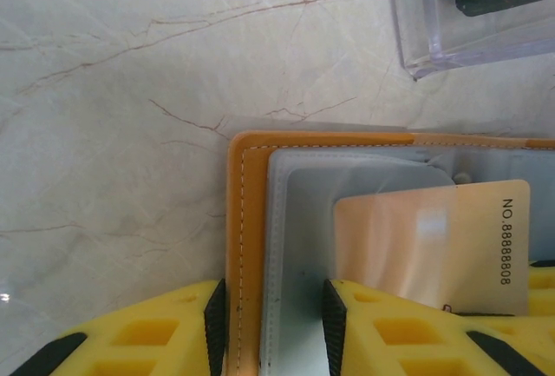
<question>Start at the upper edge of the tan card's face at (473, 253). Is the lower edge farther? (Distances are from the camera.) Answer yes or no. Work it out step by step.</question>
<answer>Normal (right, down, forward): [-0.09, 0.23, -0.97]
Result: Yes.</answer>
